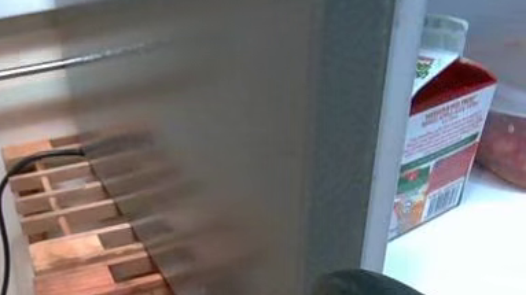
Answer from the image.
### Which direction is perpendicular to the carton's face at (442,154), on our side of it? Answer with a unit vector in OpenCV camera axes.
x=0.66, y=0.33, z=-0.67

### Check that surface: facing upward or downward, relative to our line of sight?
Downward.

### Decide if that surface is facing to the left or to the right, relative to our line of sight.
To the right.

